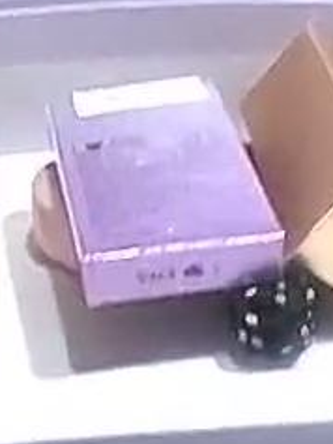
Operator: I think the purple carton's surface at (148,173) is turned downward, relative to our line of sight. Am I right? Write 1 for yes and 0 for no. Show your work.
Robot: Normal (right, down, forward): (-0.01, -0.82, -0.57)
Result: 0
